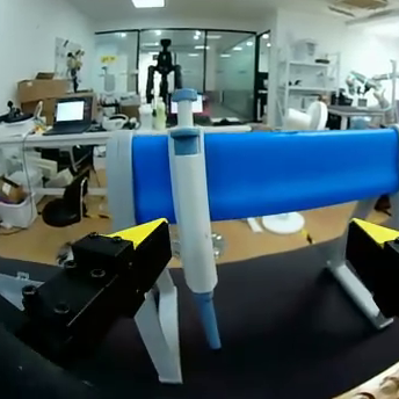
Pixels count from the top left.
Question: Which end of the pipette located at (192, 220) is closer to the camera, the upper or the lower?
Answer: The upper end

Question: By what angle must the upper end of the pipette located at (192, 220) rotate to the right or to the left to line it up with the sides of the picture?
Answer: Turn it 7° to the right

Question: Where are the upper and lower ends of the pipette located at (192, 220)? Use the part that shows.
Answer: (183, 88) and (215, 348)

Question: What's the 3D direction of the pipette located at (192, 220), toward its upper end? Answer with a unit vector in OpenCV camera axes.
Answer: [-0.08, -0.96, -0.26]

